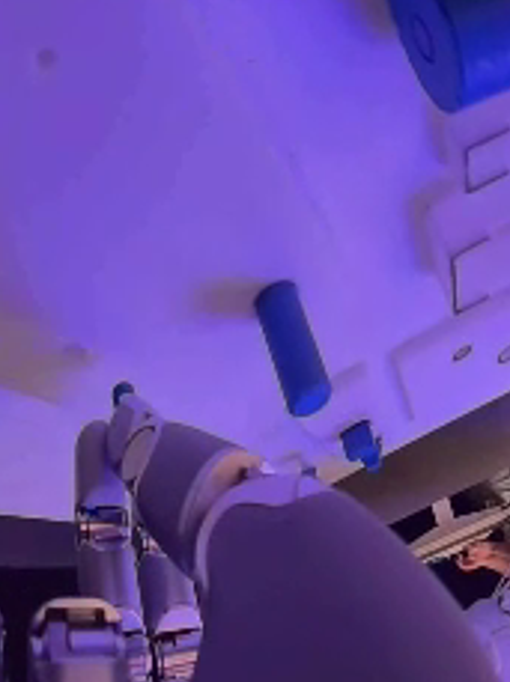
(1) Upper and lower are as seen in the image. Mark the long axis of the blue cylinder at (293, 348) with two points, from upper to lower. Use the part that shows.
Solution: (270, 285) and (315, 411)
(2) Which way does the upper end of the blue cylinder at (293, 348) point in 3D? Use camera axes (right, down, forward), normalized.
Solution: (-0.30, -0.75, 0.60)
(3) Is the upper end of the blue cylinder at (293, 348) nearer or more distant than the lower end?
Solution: More distant.
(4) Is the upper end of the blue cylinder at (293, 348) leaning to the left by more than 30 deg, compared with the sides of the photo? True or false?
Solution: False.
